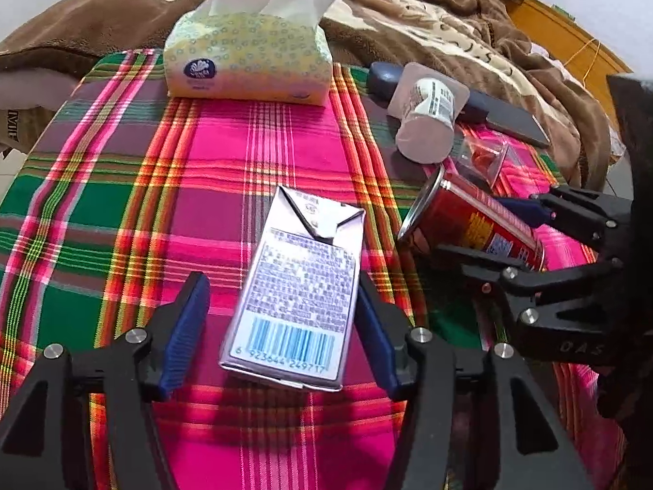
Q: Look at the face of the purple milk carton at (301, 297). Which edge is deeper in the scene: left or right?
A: The right edge
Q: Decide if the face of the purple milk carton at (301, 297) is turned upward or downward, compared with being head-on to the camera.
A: Upward
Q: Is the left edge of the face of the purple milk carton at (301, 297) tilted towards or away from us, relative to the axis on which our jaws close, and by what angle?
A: 7° towards us
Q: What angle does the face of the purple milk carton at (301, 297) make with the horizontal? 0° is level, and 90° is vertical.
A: 1°
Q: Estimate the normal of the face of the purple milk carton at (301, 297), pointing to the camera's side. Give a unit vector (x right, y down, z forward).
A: x=0.26, y=-0.48, z=-0.84
